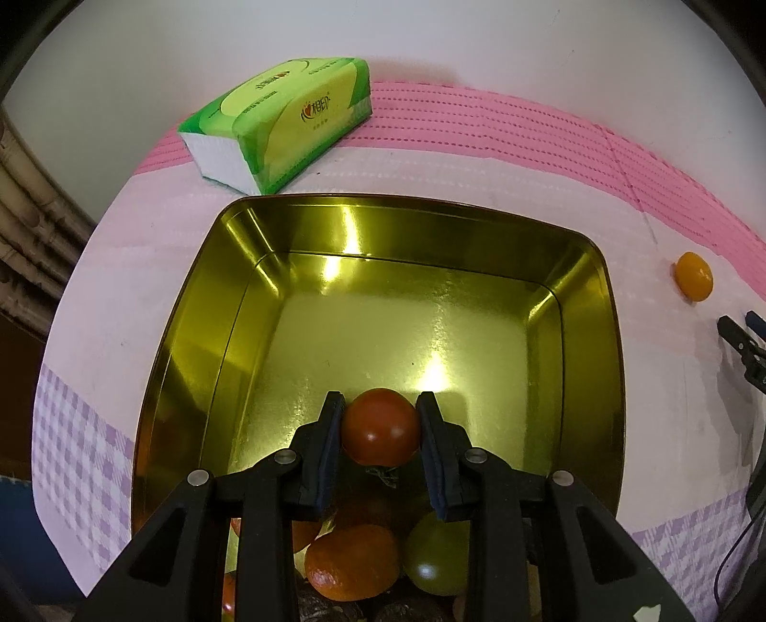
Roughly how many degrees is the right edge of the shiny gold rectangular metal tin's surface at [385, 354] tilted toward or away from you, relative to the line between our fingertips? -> toward by 3 degrees
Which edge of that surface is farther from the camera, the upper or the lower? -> upper
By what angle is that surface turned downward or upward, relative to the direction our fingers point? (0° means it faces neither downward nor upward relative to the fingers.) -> up by 37 degrees
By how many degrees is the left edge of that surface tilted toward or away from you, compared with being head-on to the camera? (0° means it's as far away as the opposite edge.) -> away by 2 degrees
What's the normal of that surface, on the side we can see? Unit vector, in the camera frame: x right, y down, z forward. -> x=-0.04, y=-0.41, z=-0.91
